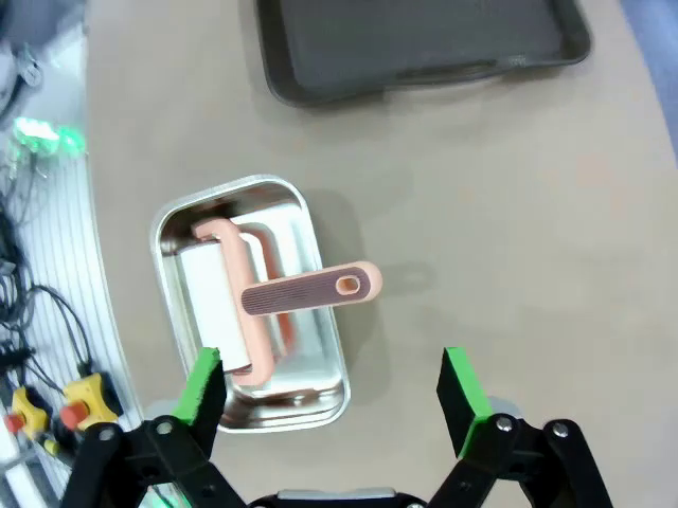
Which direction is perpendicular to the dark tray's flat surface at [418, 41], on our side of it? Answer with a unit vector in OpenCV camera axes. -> [-0.15, 0.04, -0.99]
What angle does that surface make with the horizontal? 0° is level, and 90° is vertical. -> 0 degrees
